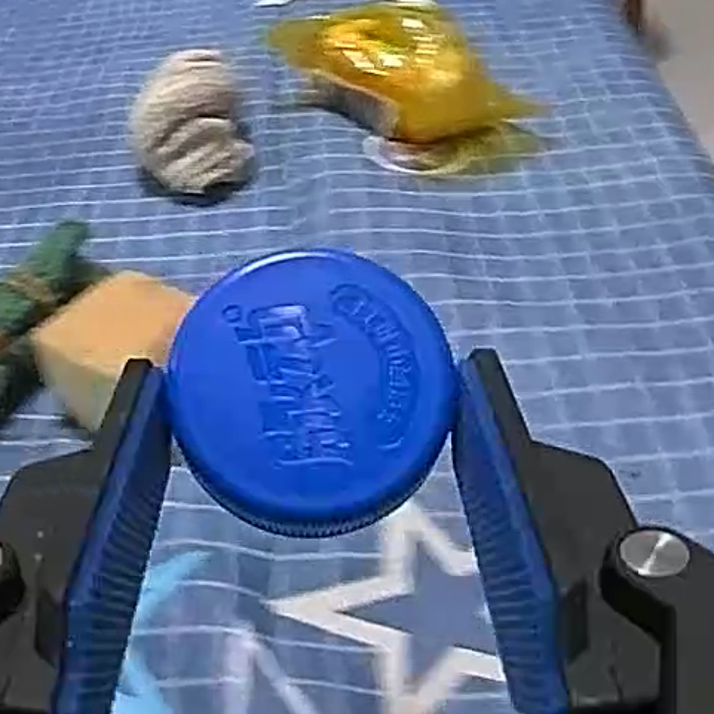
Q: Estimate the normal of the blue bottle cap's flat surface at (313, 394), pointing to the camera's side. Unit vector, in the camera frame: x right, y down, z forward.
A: [0.00, -0.30, -0.95]
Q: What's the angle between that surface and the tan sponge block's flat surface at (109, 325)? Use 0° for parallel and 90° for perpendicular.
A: 31 deg.
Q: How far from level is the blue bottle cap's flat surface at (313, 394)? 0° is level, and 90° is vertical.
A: 28 deg.
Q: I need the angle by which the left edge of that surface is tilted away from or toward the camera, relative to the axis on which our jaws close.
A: Away by 2 deg.
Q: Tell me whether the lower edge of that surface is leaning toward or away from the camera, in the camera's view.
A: Toward.
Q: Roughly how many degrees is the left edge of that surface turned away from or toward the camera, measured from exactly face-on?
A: Away by 3 deg.
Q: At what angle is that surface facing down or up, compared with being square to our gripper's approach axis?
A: Up by 44 deg.
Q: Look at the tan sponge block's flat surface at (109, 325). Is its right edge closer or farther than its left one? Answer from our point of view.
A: Closer.
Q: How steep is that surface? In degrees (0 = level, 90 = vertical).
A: 5 deg.
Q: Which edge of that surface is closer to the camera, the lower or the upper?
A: Lower.
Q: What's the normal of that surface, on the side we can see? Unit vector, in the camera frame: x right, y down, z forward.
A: [-0.16, -0.73, -0.66]
